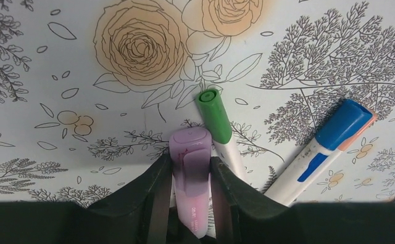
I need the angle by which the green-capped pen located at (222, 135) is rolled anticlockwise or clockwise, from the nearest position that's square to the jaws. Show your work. Ends: upper (204, 91); lower (240, 181)
Axis, lower to upper (right, down, forward): [-0.33, -0.69, -0.64]
Fingers: [-0.01, -0.74, 0.67]
Result: Anticlockwise by 20 degrees.
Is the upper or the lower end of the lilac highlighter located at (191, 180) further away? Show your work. Ends: upper (189, 127); lower (194, 238)
Axis, lower to upper (right, down, forward): [-0.02, -0.79, -0.61]
Result: Lower.
